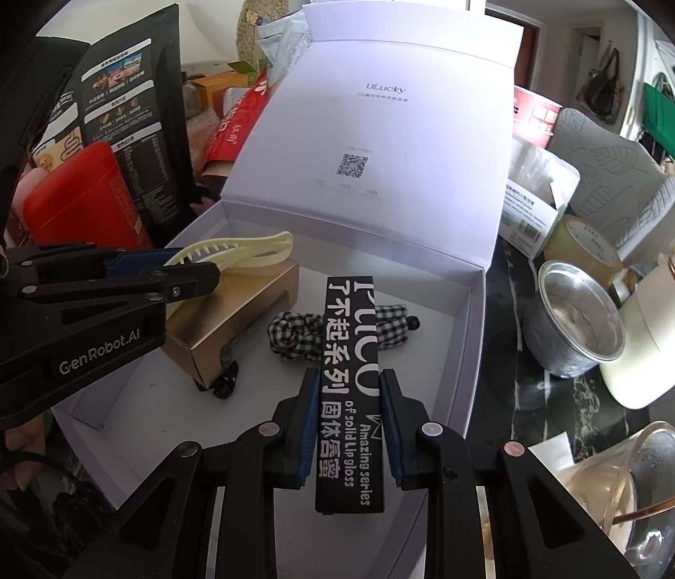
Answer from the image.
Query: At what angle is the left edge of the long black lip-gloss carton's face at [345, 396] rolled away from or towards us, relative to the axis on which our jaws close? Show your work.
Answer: Normal (right, down, forward): x=-0.05, y=-0.69, z=-0.72
Line between the fingertips: x=1.00, y=0.00, z=-0.04
Result: away from us by 1°
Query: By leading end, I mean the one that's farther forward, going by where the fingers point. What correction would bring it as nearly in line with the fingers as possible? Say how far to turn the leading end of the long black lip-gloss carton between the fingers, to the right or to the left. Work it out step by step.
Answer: Ends: upper [350, 276]; lower [348, 514]
Axis, lower to upper (right, down, forward): x=0.04, y=-0.72, z=0.70
Fingers: x=0.04, y=-0.20, z=0.98
Result: 0°
